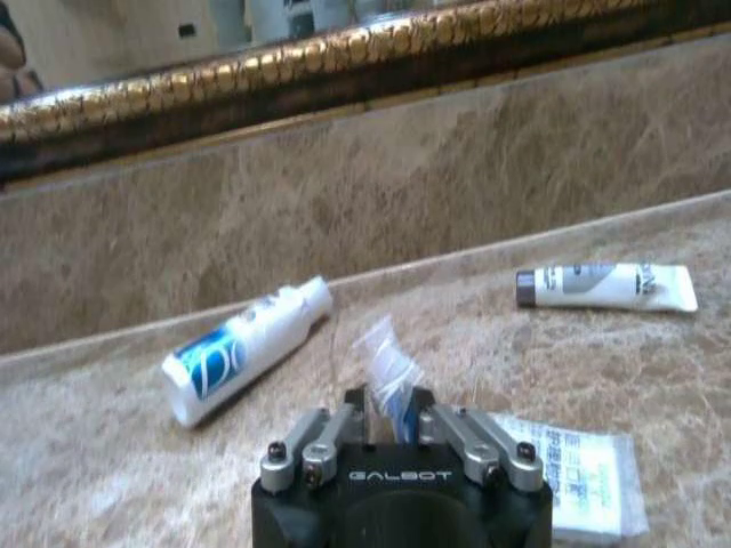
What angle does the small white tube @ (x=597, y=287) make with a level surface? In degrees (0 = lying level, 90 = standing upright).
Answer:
26°
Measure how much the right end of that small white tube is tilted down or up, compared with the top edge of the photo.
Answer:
0°
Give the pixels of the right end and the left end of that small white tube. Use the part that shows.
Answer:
(x=697, y=287) and (x=516, y=286)
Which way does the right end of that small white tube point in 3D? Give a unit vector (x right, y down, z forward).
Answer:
(0.91, -0.01, -0.41)
